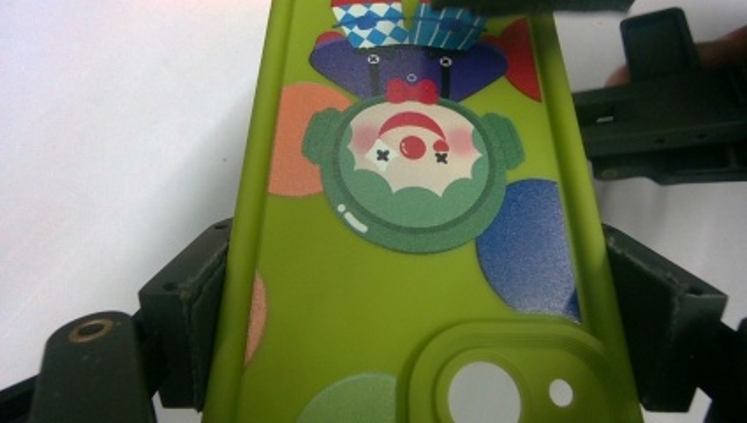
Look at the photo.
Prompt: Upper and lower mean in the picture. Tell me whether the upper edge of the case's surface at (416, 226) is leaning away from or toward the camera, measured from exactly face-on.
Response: away

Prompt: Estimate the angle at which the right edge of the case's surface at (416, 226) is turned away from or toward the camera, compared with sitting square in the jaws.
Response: 1 degree away

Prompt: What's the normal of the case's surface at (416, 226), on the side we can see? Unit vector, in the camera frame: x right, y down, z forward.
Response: x=0.02, y=-0.37, z=-0.93

